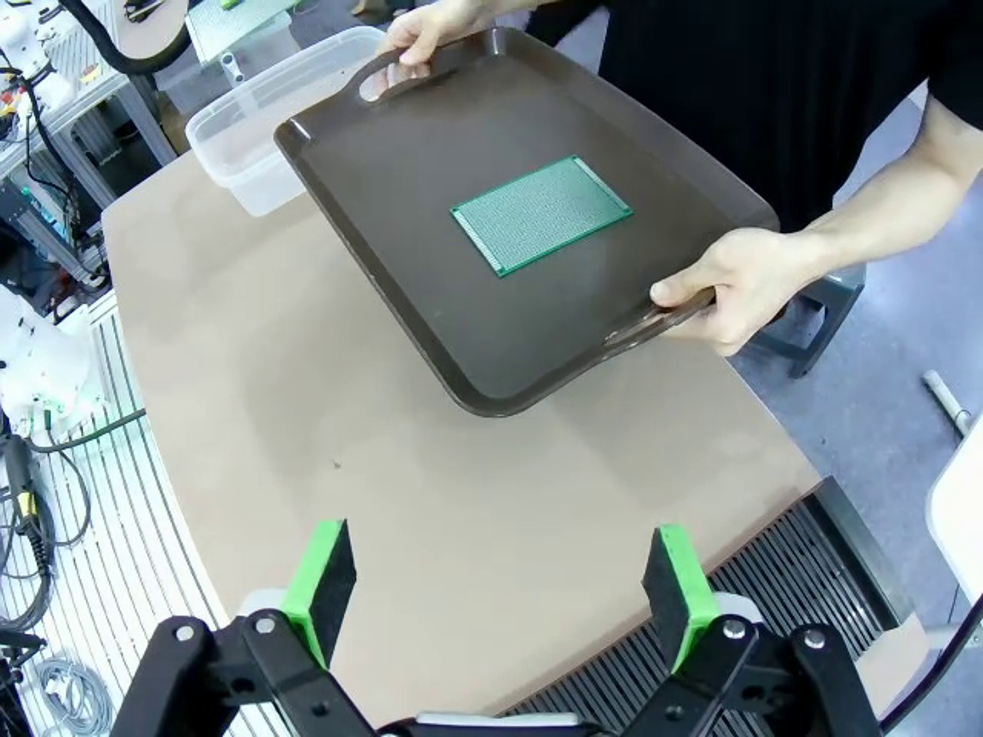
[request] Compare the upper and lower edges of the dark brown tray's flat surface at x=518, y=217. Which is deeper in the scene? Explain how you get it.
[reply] Normal (right, down, forward): (-0.05, -0.42, -0.91)
Result: Upper.
